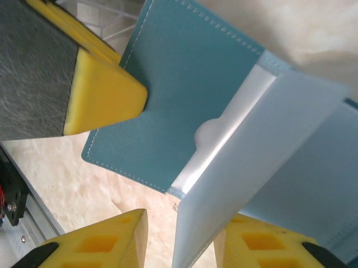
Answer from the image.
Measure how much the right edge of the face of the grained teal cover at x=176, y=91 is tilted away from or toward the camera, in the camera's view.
1° away.
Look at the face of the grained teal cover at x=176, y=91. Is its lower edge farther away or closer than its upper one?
Farther away.
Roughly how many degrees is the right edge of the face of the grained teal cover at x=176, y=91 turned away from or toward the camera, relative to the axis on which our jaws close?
1° away.
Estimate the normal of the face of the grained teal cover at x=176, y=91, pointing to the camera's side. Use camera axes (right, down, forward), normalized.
x=0.02, y=0.42, z=-0.91
